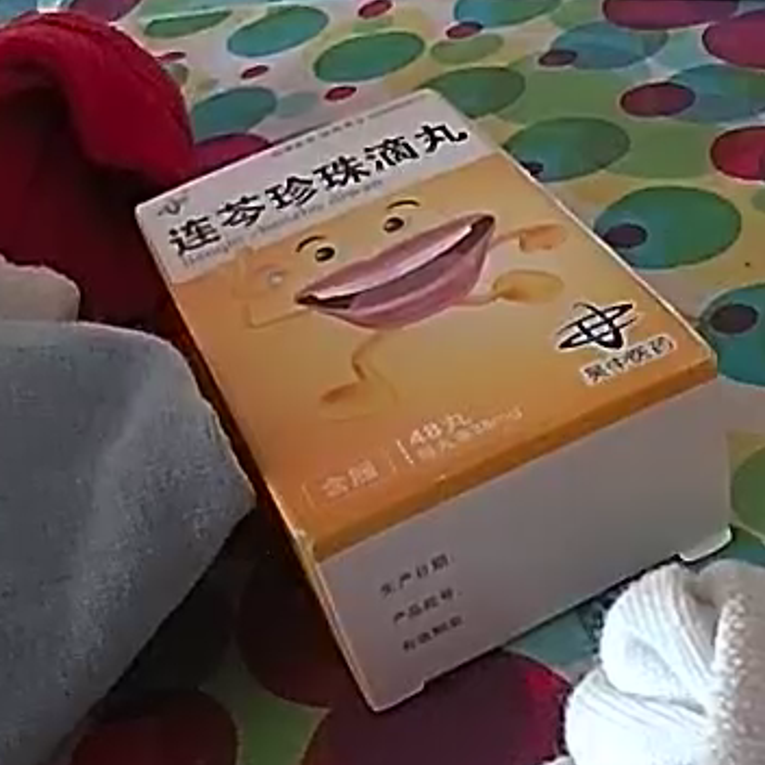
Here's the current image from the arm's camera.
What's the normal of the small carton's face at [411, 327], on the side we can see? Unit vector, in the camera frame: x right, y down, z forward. x=-0.22, y=-0.76, z=-0.61
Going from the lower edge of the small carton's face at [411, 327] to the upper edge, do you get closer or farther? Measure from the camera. farther
